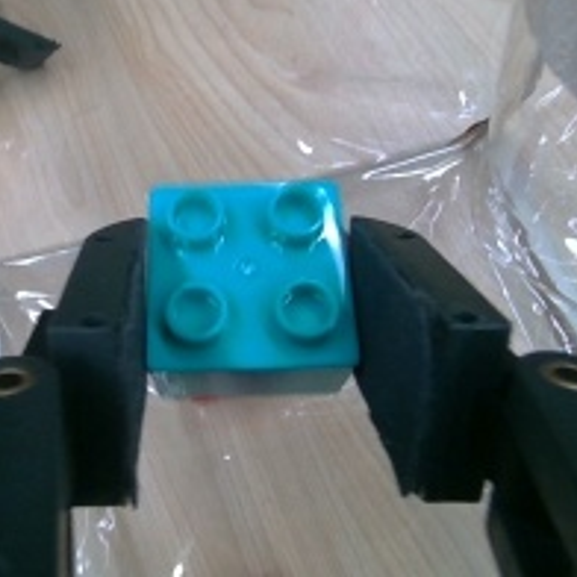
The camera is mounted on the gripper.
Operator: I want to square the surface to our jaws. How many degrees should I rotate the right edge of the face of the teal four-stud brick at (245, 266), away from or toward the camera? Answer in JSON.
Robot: {"turn": "away", "degrees": 2}
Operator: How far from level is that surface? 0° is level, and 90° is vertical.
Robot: 7°
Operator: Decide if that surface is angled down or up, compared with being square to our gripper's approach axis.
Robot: up
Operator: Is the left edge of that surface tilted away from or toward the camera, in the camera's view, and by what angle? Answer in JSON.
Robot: {"direction": "toward", "degrees": 2}
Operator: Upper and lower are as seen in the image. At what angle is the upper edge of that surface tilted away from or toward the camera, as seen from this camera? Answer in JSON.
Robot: {"direction": "away", "degrees": 21}
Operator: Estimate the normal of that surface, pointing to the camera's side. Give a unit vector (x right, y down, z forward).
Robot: (0.10, -0.33, -0.94)
